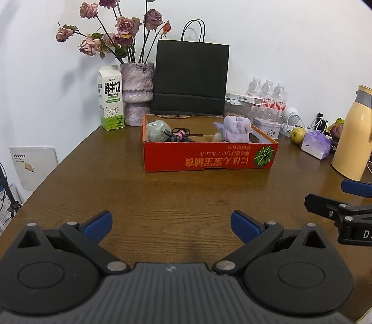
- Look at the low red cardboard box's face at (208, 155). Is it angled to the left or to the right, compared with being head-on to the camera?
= Right
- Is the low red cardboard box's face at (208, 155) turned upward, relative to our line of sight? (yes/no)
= No
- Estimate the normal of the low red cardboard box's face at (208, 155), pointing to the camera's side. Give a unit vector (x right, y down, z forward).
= x=0.19, y=0.52, z=-0.83
